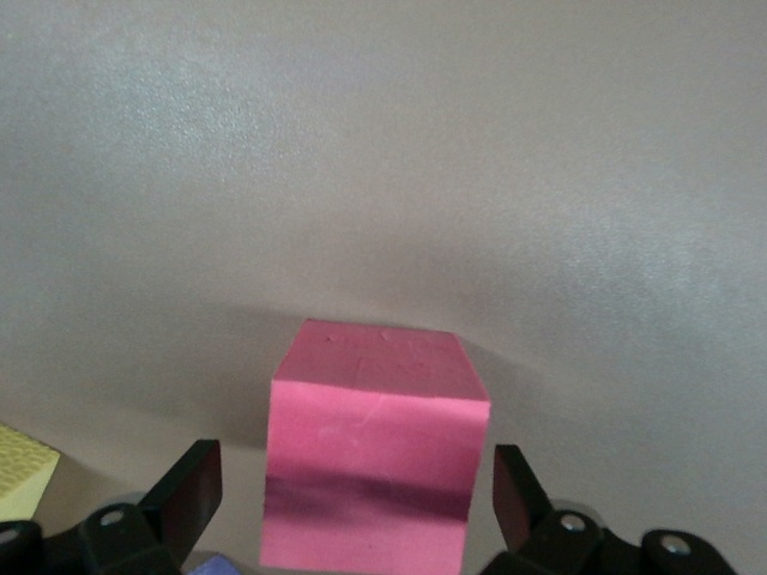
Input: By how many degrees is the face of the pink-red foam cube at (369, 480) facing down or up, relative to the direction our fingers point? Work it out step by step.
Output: Normal (right, down, forward): (0.01, 0.18, -0.98)
Fingers: (0.01, -0.08, 1.00)
Result: down by 6°
